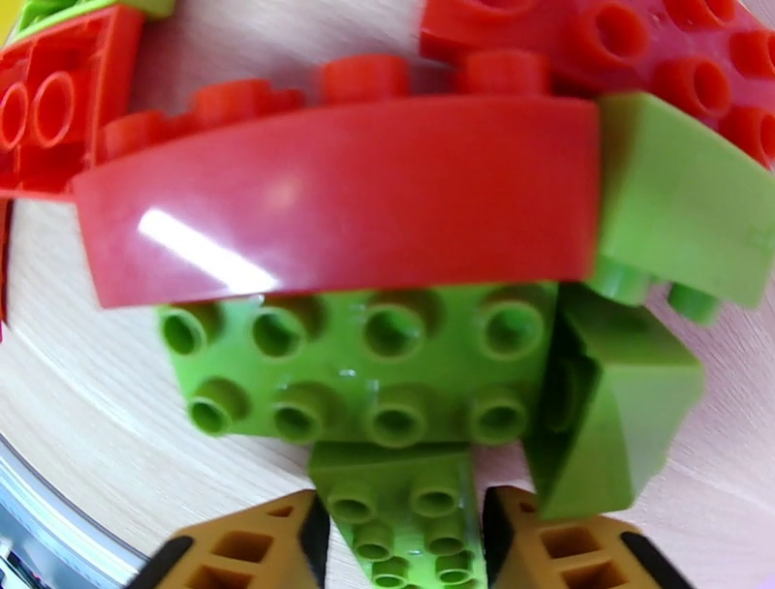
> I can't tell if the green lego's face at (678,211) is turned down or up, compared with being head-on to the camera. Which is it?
down
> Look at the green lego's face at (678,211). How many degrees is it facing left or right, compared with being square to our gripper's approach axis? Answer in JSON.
{"direction": "left", "degrees": 2}
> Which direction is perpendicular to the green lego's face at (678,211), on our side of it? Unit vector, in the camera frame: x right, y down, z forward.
x=-0.07, y=0.36, z=-0.93
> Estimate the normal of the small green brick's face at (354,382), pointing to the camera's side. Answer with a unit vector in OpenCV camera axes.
x=-0.07, y=0.41, z=-0.91
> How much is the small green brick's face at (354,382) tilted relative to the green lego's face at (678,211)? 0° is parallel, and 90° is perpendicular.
3 degrees
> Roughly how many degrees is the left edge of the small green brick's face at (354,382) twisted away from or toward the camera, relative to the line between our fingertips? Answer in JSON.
{"direction": "away", "degrees": 3}
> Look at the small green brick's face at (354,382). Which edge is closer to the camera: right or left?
the right edge
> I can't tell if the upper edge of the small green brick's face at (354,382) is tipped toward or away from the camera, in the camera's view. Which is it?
toward
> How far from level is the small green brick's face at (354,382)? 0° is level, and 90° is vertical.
1 degree
